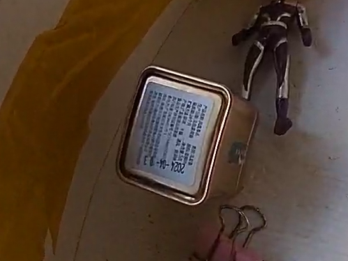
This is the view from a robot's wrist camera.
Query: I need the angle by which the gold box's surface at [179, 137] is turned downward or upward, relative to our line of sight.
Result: 7 degrees up.
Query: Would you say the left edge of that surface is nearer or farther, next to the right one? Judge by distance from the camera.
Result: Farther.
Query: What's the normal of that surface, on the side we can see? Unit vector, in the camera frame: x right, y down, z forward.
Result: x=-0.41, y=-0.12, z=-0.90
